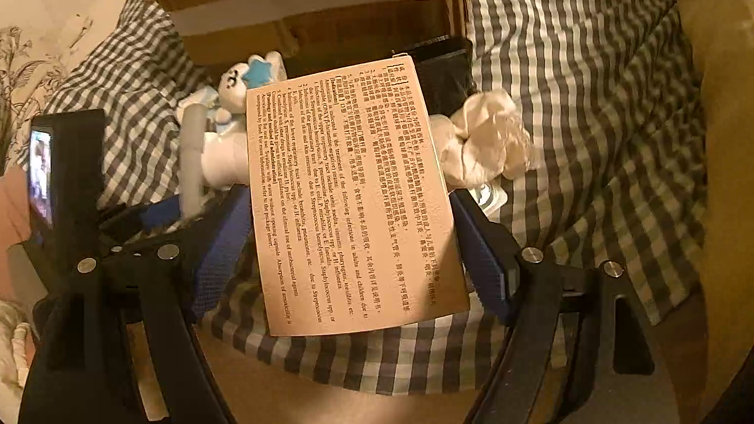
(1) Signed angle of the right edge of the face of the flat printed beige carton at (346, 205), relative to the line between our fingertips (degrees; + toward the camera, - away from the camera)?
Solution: 7
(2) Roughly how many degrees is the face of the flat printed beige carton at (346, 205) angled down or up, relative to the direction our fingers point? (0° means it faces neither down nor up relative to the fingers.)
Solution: Up by 38°
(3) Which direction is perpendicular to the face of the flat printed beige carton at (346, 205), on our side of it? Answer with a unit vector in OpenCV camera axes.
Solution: x=-0.04, y=-0.07, z=-1.00
